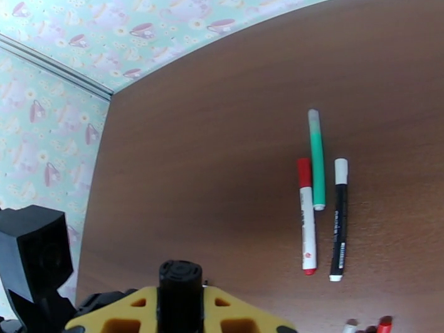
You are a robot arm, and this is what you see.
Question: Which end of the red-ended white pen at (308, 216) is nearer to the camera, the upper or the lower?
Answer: Lower

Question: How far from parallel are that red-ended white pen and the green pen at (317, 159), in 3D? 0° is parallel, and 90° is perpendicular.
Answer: 4°

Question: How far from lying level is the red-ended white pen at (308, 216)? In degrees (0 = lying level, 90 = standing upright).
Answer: 0°

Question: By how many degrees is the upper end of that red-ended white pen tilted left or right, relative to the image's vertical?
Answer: 3° left

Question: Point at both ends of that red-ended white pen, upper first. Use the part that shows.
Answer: (302, 158) and (309, 275)

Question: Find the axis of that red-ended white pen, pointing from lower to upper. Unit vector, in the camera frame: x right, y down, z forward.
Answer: [-0.01, -0.93, 0.36]

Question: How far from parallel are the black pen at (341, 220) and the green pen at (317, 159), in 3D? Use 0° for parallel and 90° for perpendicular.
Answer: 2°

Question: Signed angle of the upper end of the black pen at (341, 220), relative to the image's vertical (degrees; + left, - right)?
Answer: -2

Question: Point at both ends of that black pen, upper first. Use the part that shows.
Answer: (340, 158) and (335, 281)

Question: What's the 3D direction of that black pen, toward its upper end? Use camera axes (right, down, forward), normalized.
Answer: [0.09, -0.95, 0.30]

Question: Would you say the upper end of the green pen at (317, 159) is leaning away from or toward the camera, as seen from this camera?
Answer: Away

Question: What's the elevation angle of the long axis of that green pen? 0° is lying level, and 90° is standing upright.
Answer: 0°

